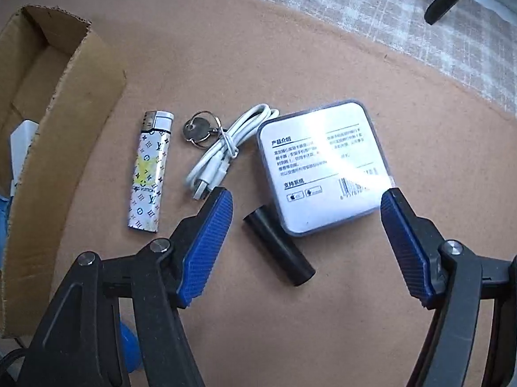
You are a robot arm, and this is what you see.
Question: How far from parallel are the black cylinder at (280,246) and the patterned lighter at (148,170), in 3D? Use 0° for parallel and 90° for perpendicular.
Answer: 38°

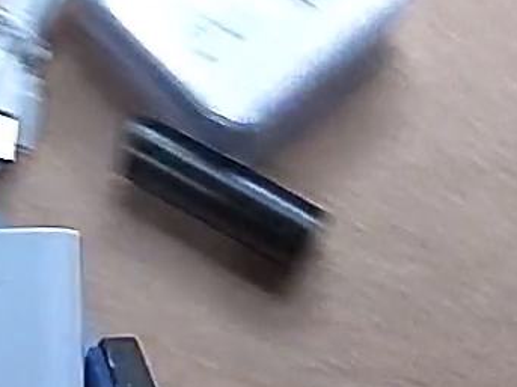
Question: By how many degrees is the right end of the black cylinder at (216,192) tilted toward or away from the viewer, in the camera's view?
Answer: 7° toward

